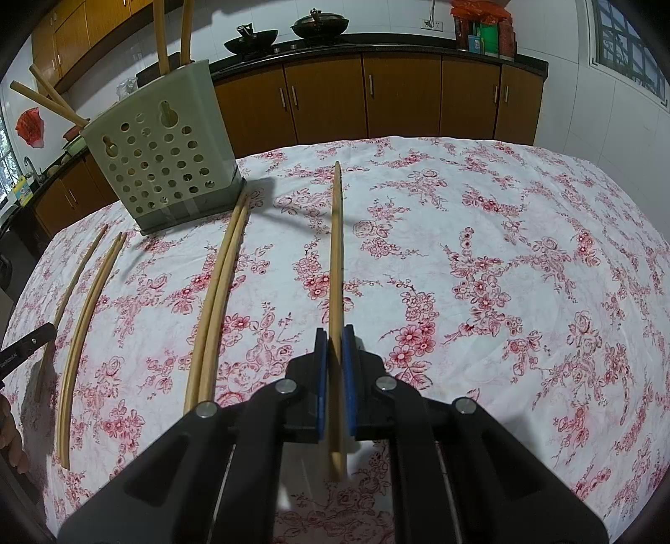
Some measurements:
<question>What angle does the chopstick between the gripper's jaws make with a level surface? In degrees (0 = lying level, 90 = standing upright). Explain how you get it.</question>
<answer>Ends: lower (333, 480); upper (337, 161)
Axis, upper to lower (right, down, forward): x=-0.01, y=0.77, z=-0.64
Up: x=-0.10, y=-0.65, z=-0.76
Result: 1°</answer>
